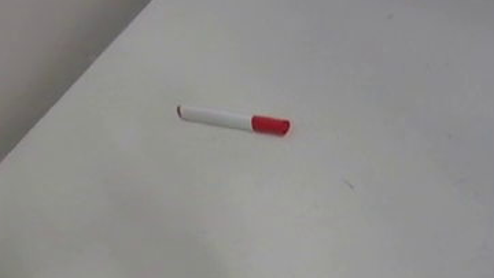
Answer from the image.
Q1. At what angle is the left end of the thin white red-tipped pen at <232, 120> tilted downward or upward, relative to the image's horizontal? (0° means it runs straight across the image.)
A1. 9 degrees up

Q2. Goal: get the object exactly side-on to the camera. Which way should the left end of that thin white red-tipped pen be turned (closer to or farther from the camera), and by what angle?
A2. turn it 45 degrees closer to the camera

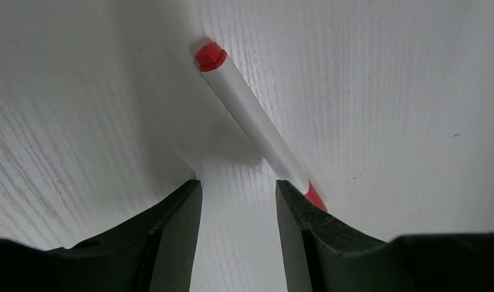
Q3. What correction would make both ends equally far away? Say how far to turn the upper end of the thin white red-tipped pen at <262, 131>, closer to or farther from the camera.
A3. turn it 34 degrees farther from the camera

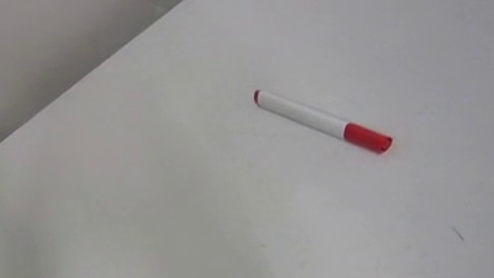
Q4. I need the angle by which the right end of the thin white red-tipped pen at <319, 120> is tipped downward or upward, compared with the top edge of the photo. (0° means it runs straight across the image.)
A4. 21 degrees down

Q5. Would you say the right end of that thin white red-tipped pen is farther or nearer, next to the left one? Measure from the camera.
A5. nearer

